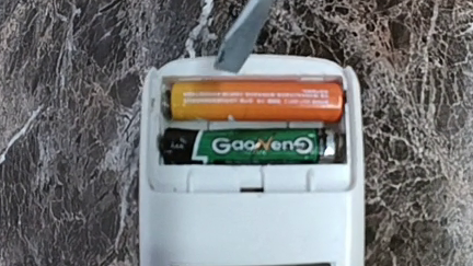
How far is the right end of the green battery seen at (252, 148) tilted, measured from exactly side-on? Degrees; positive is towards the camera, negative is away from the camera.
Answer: 1
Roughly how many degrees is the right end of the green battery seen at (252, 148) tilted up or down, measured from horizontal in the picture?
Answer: 0°.
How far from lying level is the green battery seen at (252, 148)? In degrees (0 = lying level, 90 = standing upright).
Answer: 12°.
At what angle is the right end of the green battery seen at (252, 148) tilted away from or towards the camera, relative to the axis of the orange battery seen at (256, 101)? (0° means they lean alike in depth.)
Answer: Away from the camera by 1°.
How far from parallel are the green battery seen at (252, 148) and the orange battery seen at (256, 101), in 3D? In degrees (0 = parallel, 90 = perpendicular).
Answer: 1°.
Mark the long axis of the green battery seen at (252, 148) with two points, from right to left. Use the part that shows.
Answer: (344, 148) and (160, 147)
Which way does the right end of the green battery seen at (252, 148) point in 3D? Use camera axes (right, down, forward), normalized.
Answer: [1.00, 0.00, -0.06]
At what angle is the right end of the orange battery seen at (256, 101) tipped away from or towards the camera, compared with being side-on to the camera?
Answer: Towards the camera by 1°.
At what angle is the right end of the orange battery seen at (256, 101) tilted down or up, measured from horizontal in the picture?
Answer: Down by 1°.
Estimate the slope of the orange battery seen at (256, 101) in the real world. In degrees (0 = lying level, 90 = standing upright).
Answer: 12°.
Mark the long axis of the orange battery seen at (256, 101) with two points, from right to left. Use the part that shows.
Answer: (343, 103) and (169, 100)
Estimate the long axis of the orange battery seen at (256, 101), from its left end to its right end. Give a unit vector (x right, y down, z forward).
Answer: [1.00, 0.02, -0.07]
